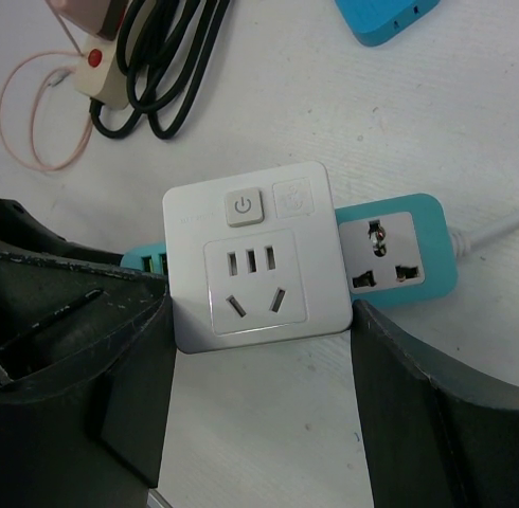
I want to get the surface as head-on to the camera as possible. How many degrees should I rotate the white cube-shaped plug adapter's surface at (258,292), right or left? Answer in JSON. {"turn": "right", "degrees": 8}
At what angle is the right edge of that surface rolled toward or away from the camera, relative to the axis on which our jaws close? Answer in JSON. {"direction": "toward", "degrees": 7}
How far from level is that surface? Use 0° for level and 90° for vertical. 24°
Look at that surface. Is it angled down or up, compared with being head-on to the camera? up
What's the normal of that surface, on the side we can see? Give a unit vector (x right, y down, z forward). x=-0.14, y=-0.23, z=-0.96
